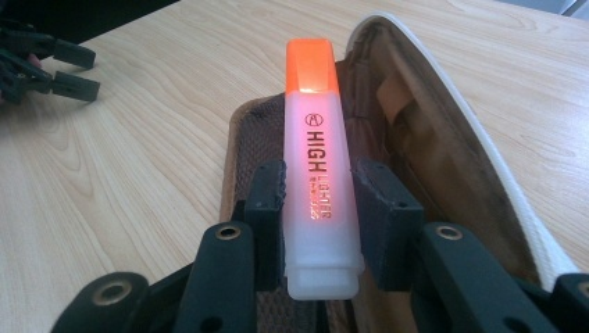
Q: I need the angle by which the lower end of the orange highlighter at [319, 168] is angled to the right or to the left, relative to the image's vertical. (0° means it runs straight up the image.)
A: right by 4 degrees
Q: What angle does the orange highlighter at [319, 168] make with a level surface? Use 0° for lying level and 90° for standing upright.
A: 10 degrees
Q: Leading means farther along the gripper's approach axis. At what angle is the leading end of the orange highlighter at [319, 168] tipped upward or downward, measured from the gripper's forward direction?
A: up by 42 degrees
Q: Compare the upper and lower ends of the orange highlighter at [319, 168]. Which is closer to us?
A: lower
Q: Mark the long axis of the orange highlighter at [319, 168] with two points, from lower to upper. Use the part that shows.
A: [327, 299] and [310, 38]
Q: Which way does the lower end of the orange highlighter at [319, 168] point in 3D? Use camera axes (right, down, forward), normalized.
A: x=0.02, y=0.87, z=-0.50
